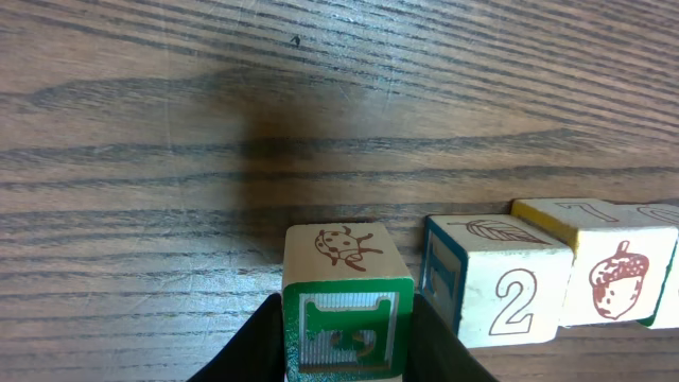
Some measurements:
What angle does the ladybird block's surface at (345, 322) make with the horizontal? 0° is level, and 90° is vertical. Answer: 3°
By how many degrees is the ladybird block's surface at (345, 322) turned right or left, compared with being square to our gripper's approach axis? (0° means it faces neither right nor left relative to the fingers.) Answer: 4° right
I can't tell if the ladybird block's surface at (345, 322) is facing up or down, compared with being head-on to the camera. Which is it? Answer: down
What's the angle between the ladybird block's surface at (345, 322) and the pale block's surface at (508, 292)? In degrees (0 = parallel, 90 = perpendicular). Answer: 3°
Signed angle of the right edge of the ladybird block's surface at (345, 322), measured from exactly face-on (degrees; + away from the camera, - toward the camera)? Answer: 6
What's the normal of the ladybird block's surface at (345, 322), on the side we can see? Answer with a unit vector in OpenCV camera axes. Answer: (0.07, 0.26, -0.96)
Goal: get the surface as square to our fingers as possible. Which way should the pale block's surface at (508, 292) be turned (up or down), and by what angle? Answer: turn it 12° down
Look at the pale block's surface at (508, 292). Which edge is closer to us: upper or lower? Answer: upper
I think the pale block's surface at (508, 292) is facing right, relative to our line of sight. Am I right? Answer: yes
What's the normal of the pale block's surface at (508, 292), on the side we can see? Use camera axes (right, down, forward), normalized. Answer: (0.13, 0.25, -0.96)
